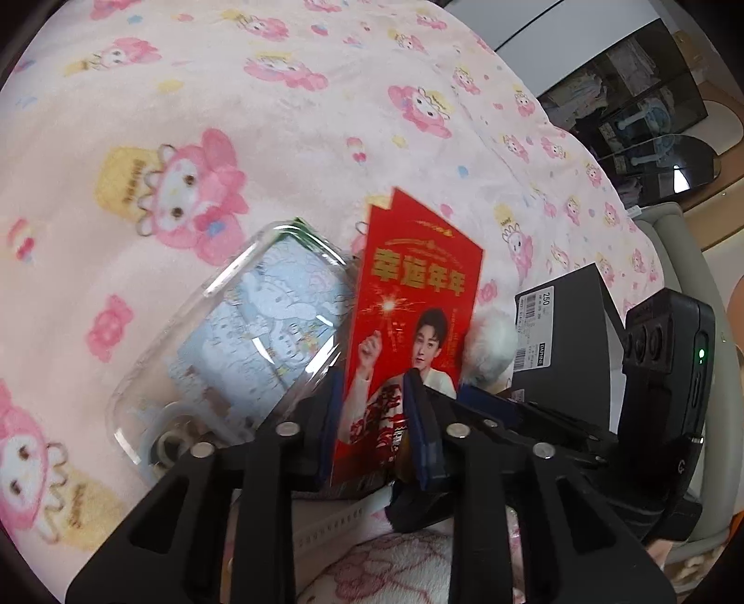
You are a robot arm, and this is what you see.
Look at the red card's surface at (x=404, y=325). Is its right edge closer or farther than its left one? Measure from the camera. farther
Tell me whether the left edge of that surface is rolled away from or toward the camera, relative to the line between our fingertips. toward
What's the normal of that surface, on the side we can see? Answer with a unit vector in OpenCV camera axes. x=0.58, y=0.06, z=-0.82
